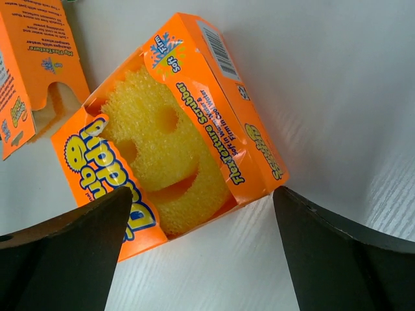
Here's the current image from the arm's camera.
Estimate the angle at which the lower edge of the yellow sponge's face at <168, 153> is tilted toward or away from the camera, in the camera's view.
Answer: 7° away
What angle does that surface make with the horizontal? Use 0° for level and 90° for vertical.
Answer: 1°
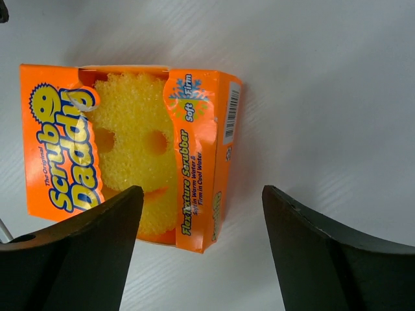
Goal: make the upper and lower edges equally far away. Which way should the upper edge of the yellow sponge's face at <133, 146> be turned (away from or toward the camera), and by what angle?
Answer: turn it 8° away from the camera
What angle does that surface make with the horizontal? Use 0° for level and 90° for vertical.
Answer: 1°
